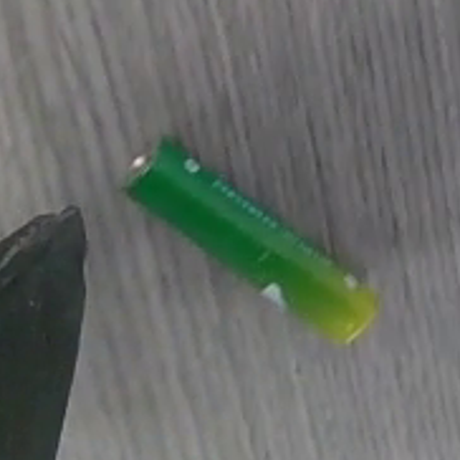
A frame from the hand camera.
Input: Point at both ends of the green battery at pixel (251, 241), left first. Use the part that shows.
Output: (137, 157) and (367, 326)
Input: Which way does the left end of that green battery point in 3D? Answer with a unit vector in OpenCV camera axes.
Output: x=-0.79, y=-0.58, z=-0.22
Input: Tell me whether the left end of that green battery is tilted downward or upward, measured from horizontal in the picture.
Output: Upward
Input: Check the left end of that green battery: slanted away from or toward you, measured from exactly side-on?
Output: Toward me
